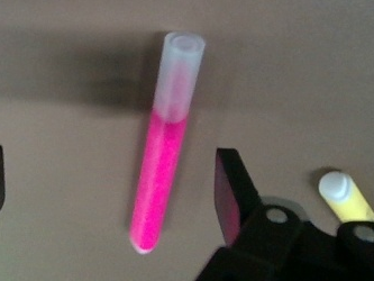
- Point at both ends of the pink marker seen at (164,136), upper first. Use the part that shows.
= (185,32) and (140,253)
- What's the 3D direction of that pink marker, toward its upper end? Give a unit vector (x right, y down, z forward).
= x=0.18, y=-0.69, z=-0.70
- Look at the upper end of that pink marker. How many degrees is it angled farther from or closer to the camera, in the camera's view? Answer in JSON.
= {"direction": "closer", "degrees": 48}
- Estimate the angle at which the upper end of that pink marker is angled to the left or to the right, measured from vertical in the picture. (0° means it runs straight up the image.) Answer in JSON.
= {"direction": "right", "degrees": 12}
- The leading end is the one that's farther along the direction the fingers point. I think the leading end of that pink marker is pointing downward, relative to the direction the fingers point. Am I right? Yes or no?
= Yes
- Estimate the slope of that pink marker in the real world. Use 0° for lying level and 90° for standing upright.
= 1 degree
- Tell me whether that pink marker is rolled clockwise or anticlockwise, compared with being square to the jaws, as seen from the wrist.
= Clockwise
